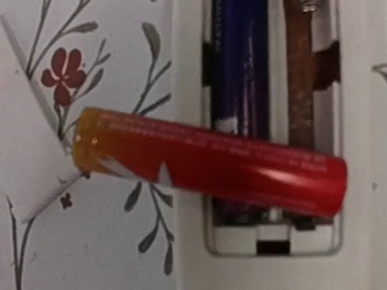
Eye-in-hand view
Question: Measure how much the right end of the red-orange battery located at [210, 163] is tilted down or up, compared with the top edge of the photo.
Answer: 12 deg down.

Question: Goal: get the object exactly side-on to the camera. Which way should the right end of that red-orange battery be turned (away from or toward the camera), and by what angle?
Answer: Turn it 2 deg away from the camera.

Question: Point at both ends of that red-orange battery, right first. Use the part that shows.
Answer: [345, 191] and [75, 134]

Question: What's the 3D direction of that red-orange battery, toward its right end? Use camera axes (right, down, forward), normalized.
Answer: (0.98, 0.20, -0.08)

